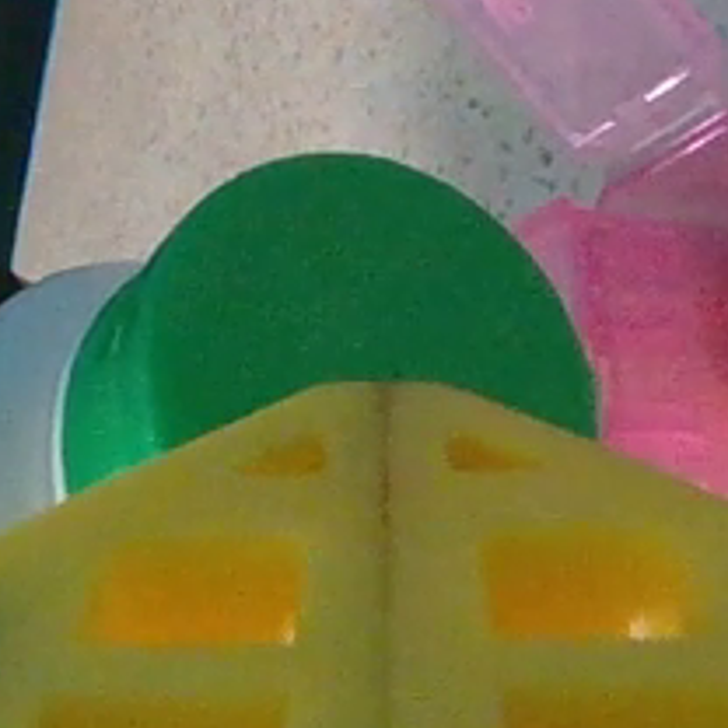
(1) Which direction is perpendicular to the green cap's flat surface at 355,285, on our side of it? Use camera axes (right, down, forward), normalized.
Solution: [0.39, -0.43, -0.82]
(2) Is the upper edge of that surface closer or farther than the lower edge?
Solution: farther
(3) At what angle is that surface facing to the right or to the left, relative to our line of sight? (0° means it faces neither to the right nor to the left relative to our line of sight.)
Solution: 26 deg to the right
